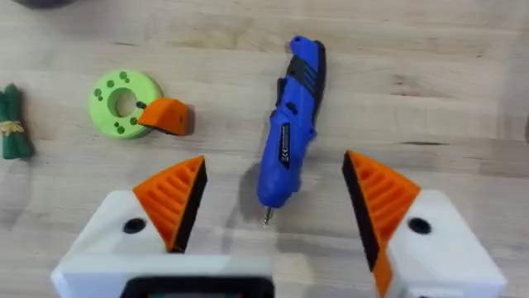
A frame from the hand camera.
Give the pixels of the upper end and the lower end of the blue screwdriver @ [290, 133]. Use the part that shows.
[315, 39] and [265, 224]
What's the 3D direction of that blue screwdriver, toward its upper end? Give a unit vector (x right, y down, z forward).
[0.27, -0.96, 0.11]
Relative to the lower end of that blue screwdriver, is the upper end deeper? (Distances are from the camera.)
Yep.
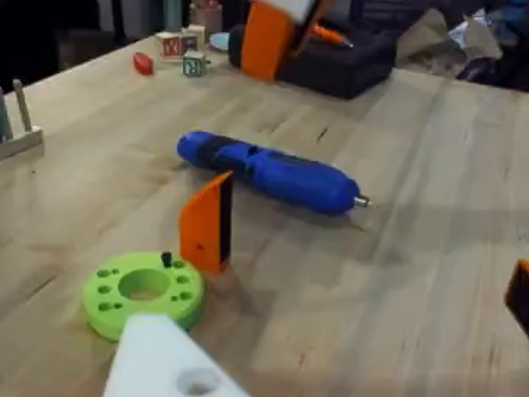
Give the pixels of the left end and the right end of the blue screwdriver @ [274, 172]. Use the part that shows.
[179, 138] and [368, 205]
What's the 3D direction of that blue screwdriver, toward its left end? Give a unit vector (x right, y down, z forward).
[-0.83, -0.32, 0.45]
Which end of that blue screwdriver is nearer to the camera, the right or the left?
Right.
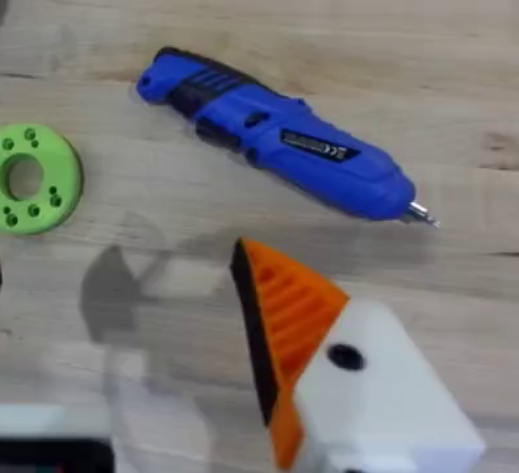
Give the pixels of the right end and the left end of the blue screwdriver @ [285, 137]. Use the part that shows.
[438, 226] and [150, 58]
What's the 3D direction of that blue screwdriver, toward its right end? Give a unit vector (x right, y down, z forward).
[0.83, 0.56, 0.05]
